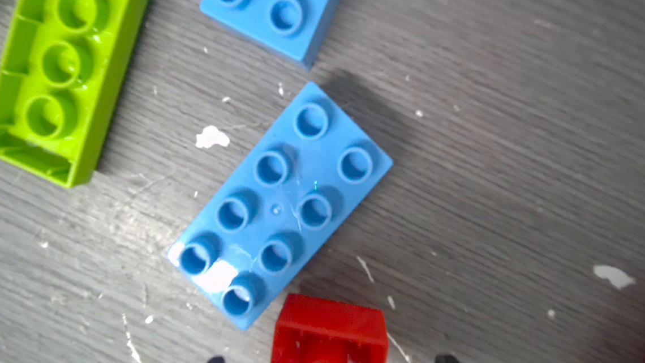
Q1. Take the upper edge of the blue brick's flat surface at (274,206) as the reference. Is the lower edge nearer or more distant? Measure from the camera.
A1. more distant

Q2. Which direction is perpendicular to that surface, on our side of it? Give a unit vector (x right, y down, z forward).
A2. [-0.09, 0.11, -0.99]

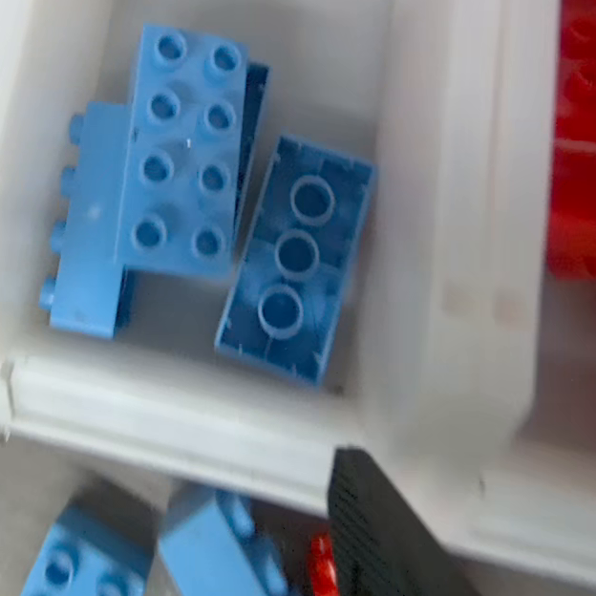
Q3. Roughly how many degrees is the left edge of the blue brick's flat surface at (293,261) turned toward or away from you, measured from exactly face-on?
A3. toward by 2 degrees

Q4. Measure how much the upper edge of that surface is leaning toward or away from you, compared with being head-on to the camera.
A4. away by 4 degrees

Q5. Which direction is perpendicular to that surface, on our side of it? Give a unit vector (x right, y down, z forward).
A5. [0.05, -0.01, -1.00]

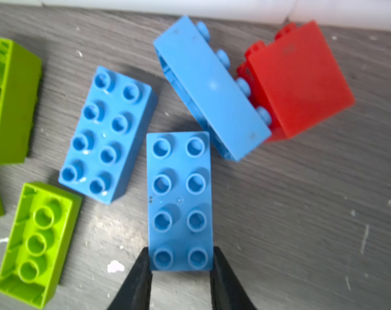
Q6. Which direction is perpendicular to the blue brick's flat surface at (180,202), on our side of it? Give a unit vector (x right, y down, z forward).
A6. [0.05, -0.07, -1.00]

